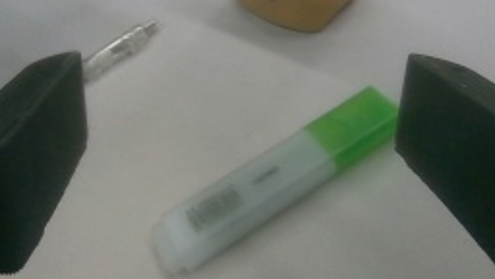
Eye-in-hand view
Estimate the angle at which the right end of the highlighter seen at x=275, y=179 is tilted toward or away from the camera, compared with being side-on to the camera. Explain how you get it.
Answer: Ends: right x=393, y=102; left x=156, y=256
Axis, left to right (right, down, forward): (0.84, -0.52, 0.18)
Result: 12 degrees away from the camera
